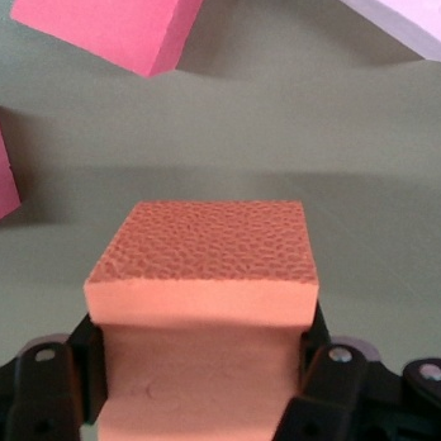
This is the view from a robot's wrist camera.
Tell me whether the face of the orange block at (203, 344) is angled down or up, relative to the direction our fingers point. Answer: down
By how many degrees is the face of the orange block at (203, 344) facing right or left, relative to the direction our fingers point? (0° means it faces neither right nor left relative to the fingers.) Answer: left by 1°
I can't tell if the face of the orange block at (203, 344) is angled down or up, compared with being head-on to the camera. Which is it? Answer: down
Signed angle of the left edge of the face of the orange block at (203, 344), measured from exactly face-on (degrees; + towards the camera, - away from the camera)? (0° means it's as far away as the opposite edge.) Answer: -5
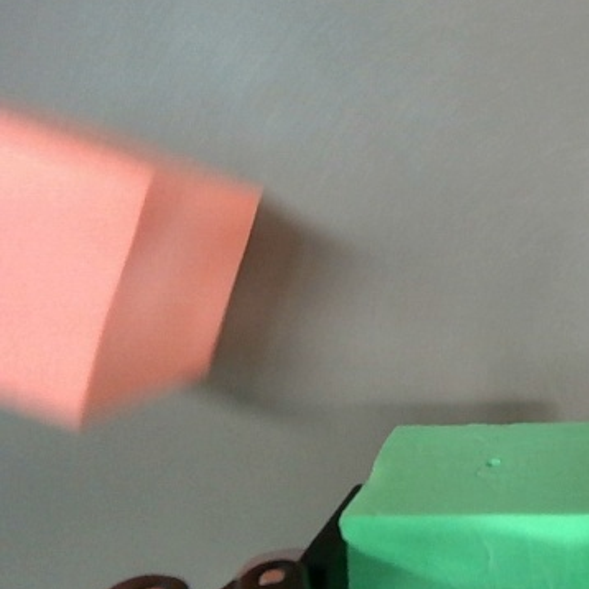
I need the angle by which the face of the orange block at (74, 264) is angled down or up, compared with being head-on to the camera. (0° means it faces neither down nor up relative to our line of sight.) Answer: down by 2°
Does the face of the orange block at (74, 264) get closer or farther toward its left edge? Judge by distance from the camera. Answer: farther
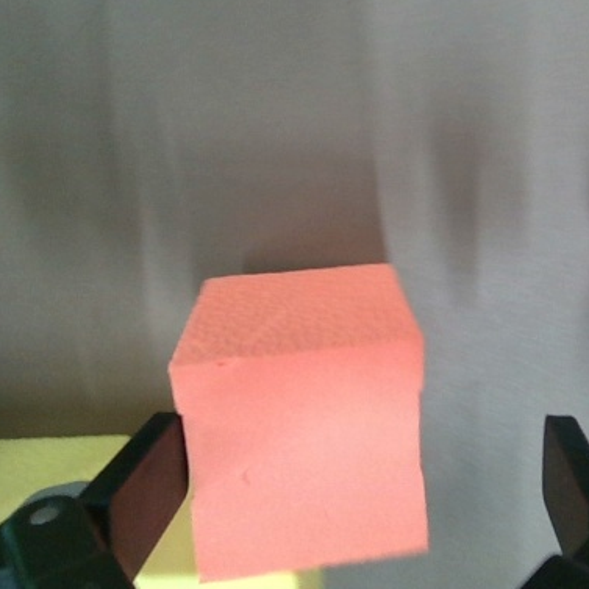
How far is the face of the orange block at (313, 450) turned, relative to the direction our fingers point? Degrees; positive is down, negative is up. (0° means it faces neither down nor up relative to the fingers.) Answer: 3
